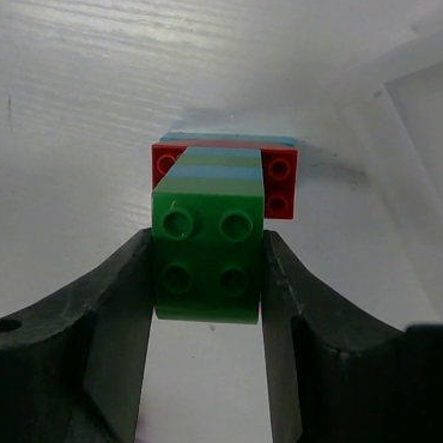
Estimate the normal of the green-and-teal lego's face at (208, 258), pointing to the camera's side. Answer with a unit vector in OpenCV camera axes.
[-0.02, 0.25, -0.97]
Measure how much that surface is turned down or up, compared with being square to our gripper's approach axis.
up by 40 degrees
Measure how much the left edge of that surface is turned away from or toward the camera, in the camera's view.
away from the camera by 3 degrees
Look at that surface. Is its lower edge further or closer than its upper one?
further
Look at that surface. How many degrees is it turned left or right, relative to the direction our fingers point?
0 degrees
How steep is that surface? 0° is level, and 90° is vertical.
5 degrees
